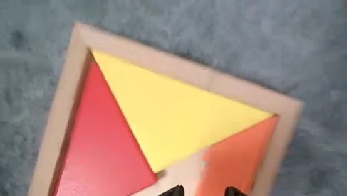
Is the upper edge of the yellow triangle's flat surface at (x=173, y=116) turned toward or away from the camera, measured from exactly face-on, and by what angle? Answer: 2° away
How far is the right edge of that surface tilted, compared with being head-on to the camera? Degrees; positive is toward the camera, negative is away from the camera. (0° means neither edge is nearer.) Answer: 4
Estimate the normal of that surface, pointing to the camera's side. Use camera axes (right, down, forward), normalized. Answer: x=-0.08, y=-0.10, z=-0.99
